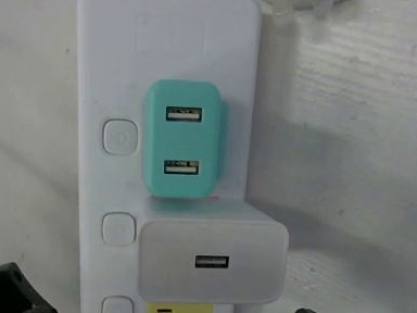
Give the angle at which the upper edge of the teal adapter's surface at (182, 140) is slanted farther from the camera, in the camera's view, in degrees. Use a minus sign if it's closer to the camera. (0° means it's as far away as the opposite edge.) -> 3
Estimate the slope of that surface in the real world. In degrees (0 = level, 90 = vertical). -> 42 degrees
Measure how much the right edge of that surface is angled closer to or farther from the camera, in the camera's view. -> 3 degrees farther from the camera
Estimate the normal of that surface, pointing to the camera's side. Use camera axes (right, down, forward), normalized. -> [0.11, -0.02, -0.99]
